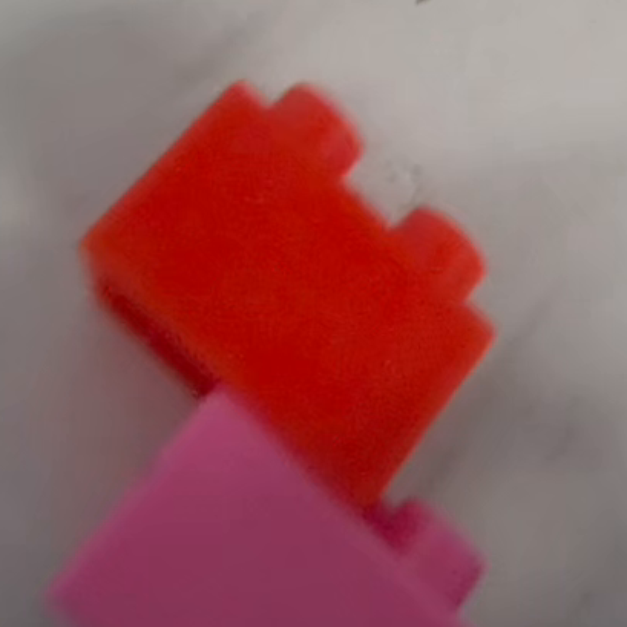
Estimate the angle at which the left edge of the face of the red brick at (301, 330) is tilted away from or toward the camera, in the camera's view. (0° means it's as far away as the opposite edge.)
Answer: toward the camera by 7°
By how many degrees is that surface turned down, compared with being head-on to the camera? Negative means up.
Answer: -5
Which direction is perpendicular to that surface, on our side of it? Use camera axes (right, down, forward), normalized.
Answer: (0.13, -0.11, -0.99)
